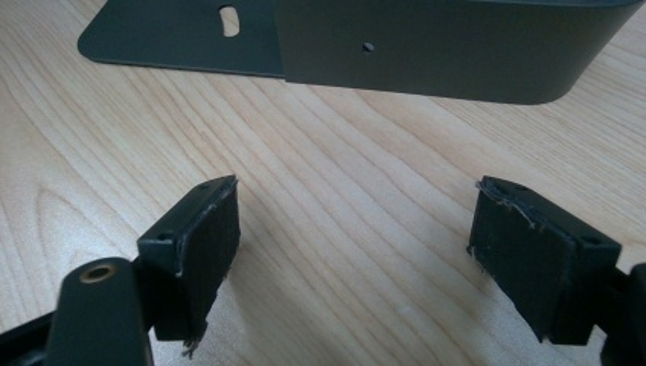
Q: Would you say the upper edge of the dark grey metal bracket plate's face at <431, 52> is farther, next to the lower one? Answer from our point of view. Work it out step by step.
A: Normal (right, down, forward): [-0.14, 0.86, -0.50]
Result: nope
